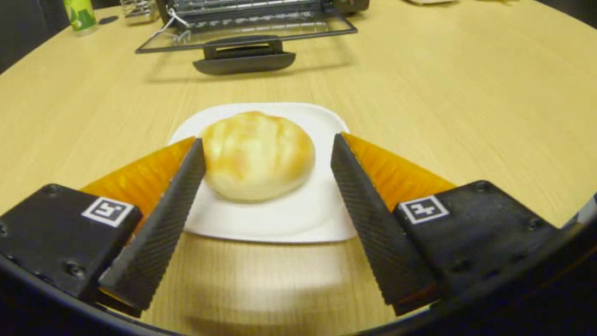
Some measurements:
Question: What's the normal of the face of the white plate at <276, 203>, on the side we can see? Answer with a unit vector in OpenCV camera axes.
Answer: (-0.03, -0.54, -0.84)

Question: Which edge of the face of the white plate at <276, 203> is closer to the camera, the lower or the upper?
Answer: the lower edge

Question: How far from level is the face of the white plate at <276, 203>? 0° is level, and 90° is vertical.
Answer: 1°

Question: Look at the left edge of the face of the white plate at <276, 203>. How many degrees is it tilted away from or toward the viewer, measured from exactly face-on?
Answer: 5° away from the viewer

